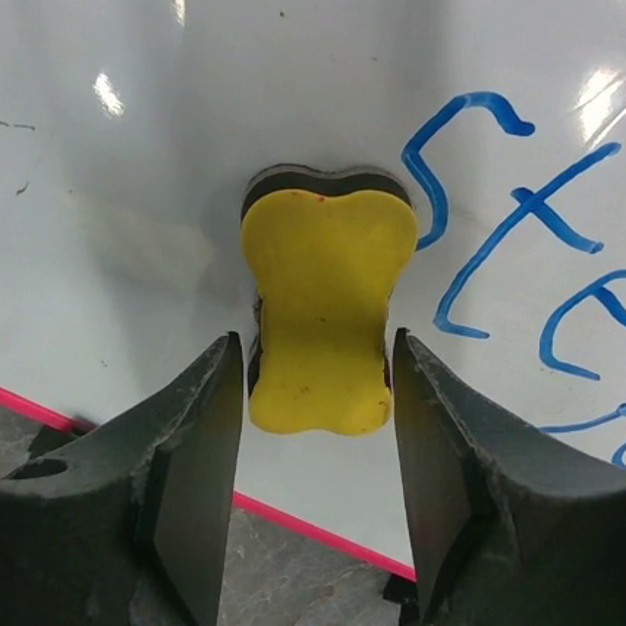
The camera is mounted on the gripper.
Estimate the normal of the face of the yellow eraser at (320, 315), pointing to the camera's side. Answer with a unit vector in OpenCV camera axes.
[-0.02, 0.41, -0.91]
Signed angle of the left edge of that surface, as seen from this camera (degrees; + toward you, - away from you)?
-1
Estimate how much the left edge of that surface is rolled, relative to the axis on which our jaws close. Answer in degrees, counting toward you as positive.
0
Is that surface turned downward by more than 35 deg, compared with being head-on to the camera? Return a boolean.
false
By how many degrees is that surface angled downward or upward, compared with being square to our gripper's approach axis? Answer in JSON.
{"direction": "up", "degrees": 30}
